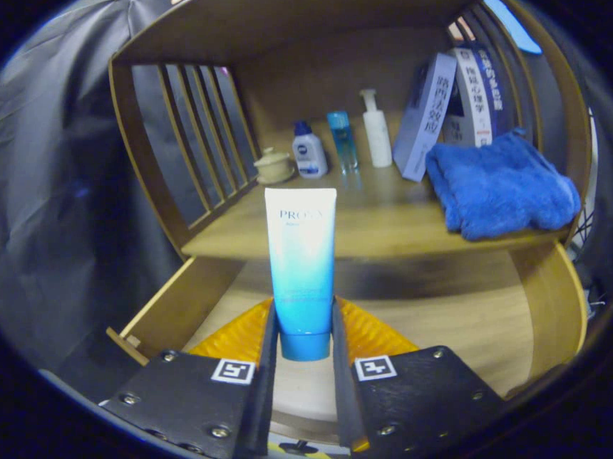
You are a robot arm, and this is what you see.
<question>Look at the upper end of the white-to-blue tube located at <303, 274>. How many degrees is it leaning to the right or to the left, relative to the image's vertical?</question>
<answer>1 deg to the left</answer>
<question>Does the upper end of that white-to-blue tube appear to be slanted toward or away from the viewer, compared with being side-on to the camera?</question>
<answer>Toward the viewer</answer>
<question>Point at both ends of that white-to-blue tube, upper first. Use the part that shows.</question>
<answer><302, 187> and <304, 360></answer>
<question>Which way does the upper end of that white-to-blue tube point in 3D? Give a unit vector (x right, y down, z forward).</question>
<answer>x=-0.01, y=-1.00, z=-0.10</answer>
